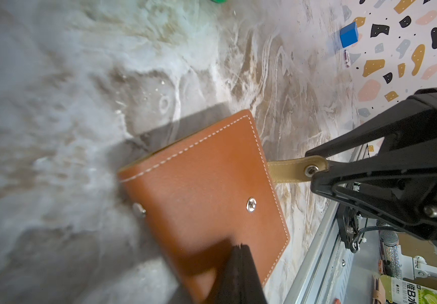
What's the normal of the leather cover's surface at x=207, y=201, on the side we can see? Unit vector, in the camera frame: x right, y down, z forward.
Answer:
x=0.61, y=-0.08, z=-0.79
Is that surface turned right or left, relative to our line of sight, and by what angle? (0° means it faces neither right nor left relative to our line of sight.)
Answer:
Right by 34°.
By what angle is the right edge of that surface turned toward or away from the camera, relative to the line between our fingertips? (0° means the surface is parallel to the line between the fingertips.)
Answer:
Away by 45°.
